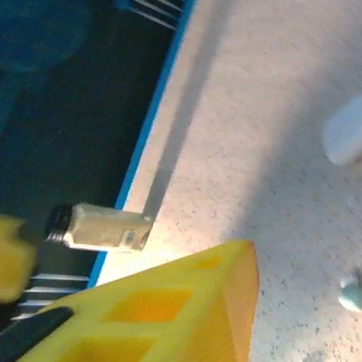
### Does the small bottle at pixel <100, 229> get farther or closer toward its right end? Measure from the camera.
Farther.

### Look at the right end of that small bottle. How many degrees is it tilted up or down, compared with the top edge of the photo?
Down by 8°.

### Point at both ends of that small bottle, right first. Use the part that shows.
<148, 236> and <47, 221>

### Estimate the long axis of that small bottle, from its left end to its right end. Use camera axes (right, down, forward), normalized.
x=0.89, y=0.25, z=0.38

